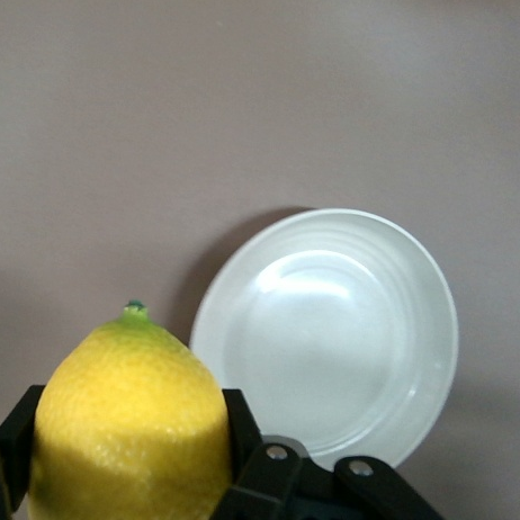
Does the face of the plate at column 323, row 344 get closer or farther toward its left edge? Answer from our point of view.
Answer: closer
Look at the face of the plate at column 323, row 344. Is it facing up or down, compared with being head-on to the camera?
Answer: down
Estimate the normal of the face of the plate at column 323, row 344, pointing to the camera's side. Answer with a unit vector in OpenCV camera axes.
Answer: x=0.41, y=0.08, z=-0.91
